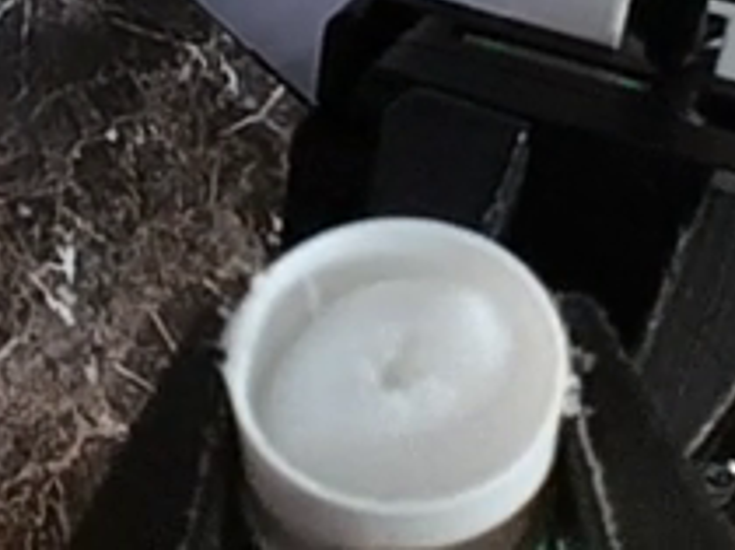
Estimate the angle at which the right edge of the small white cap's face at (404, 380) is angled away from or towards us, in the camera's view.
Towards by 2°.

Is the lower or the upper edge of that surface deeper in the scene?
Upper.

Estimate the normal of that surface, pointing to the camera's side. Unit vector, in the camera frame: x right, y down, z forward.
[-0.06, -0.27, -0.96]

